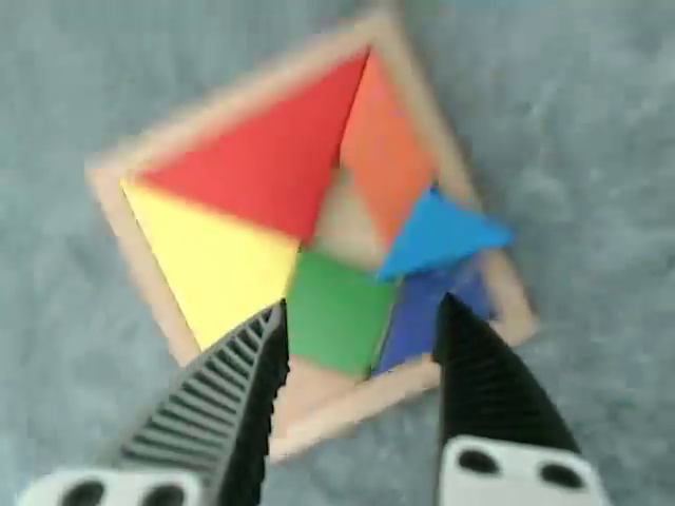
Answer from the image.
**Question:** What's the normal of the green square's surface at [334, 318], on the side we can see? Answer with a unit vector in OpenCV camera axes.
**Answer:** [-0.04, 0.05, -1.00]

